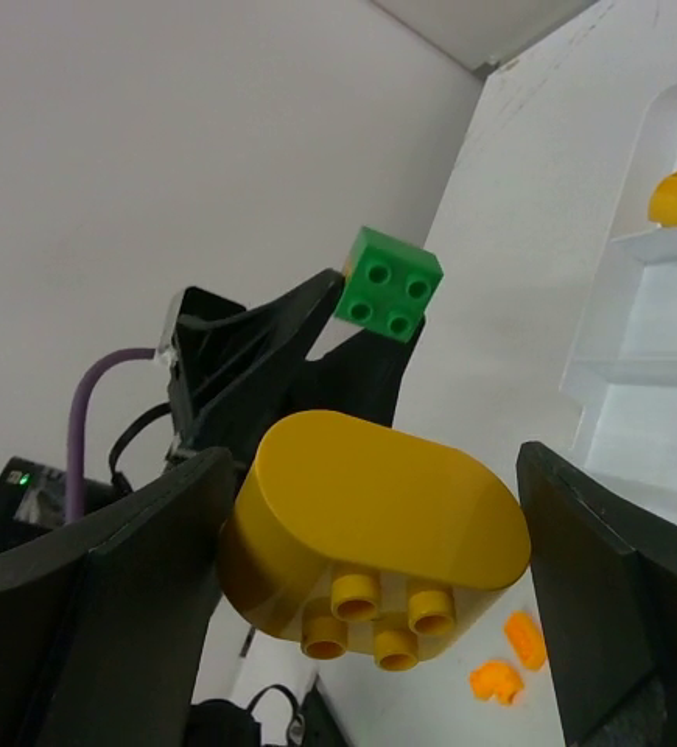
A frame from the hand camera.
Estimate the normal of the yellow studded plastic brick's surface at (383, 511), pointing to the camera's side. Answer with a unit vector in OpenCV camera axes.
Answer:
(0.32, -0.72, -0.62)
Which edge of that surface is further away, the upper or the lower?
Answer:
upper
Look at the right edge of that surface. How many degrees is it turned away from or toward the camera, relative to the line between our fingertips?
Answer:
23° away
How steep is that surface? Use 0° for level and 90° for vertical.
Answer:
81°
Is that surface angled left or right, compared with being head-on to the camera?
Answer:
right
